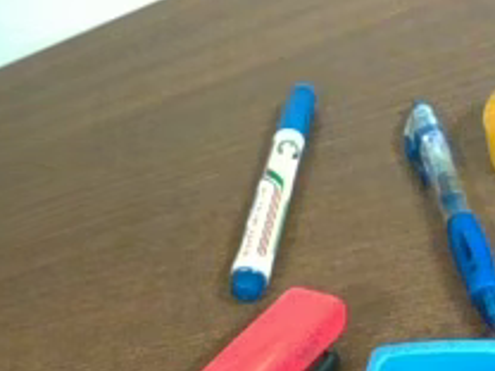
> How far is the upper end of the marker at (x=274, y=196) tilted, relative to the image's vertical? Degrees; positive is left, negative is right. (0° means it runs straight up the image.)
-16
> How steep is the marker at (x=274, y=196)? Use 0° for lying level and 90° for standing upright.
1°
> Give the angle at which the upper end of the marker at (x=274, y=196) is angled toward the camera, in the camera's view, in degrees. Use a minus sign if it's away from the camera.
-50
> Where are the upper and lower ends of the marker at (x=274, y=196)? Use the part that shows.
(x=306, y=84) and (x=243, y=301)
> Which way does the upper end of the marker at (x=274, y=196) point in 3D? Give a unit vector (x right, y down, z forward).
(0.19, -0.63, 0.75)
